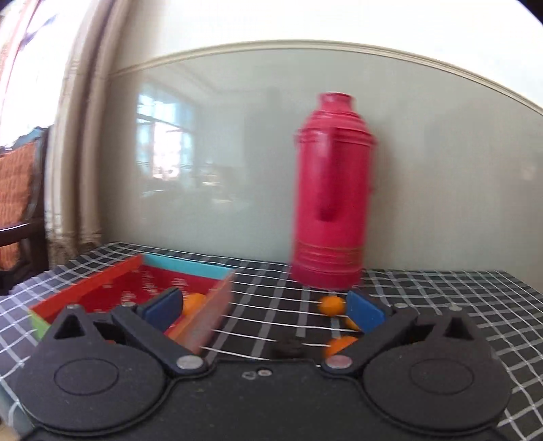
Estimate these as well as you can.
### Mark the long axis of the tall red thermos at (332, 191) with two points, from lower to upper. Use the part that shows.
(323, 289) and (334, 92)

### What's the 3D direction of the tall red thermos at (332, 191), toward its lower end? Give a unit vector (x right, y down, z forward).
[-0.03, 0.98, 0.19]

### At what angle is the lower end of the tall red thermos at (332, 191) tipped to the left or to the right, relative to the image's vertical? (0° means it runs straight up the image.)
Left by 3 degrees

